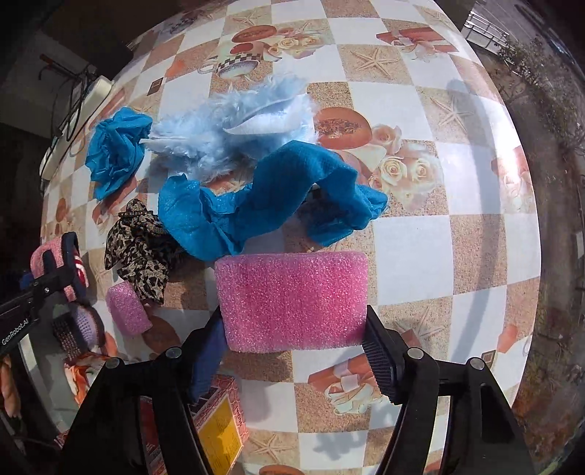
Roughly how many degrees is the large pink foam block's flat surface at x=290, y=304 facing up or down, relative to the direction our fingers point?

9° up

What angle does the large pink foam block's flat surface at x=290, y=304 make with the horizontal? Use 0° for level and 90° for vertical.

9°

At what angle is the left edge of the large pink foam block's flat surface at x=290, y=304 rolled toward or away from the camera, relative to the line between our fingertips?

1° away

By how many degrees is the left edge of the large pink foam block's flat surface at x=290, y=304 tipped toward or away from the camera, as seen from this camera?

2° away

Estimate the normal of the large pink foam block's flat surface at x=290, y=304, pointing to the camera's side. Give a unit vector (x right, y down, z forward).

[-0.02, 0.04, -1.00]

